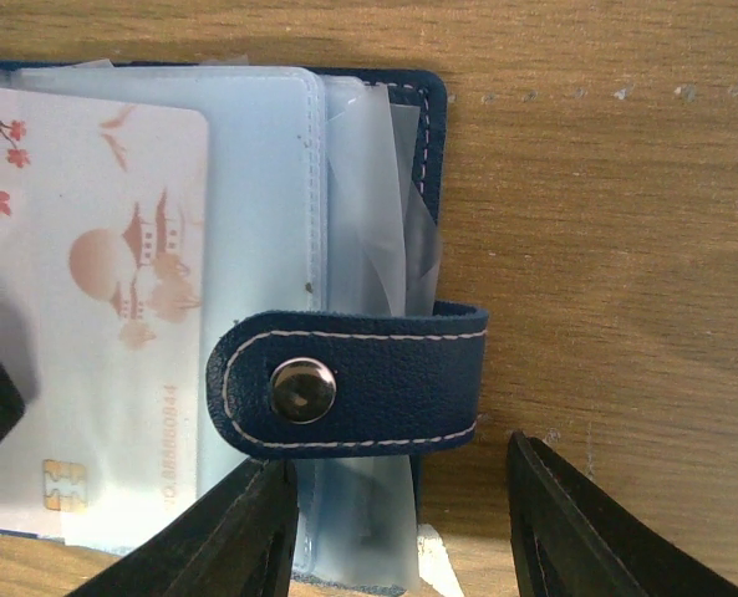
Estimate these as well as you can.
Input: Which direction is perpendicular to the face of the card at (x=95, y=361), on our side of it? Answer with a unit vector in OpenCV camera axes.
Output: [-0.13, 0.22, -0.97]
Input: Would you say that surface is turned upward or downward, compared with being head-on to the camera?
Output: downward
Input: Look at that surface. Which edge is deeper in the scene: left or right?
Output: the left edge
